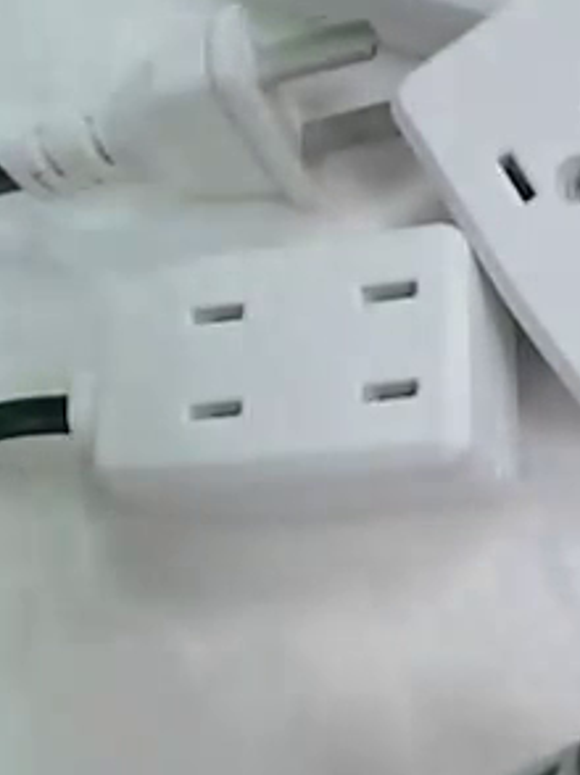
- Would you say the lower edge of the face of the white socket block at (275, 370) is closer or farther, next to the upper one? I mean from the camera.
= closer
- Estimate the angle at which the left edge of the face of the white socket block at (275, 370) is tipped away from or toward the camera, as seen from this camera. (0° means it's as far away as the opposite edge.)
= 32 degrees away from the camera
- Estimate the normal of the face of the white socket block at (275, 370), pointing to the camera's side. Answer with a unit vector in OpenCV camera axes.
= x=-0.49, y=-0.33, z=-0.81
